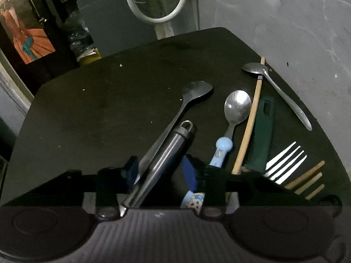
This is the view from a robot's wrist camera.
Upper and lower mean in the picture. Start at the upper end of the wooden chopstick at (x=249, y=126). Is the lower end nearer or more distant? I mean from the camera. nearer
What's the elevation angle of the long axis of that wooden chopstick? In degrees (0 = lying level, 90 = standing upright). 2°
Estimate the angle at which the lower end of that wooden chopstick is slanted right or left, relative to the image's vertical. left by 15°
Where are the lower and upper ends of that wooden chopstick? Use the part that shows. (x=234, y=174) and (x=260, y=76)
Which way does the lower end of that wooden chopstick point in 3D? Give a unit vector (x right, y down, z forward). [-0.45, 0.75, -0.49]
